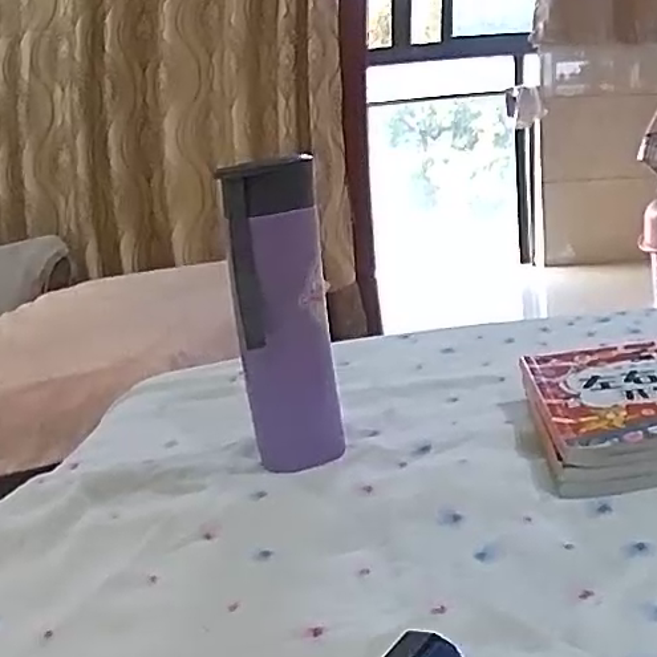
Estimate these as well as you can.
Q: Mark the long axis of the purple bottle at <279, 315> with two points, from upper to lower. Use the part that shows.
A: <261, 160> and <309, 469>
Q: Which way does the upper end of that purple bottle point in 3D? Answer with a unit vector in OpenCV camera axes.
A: x=-0.16, y=-0.95, z=-0.25
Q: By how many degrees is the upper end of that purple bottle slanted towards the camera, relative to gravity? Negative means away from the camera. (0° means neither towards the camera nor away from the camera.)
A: 1
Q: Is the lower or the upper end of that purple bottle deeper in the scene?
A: Lower
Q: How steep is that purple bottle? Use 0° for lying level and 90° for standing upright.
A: 89 deg
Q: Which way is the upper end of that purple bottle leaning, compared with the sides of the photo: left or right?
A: Left
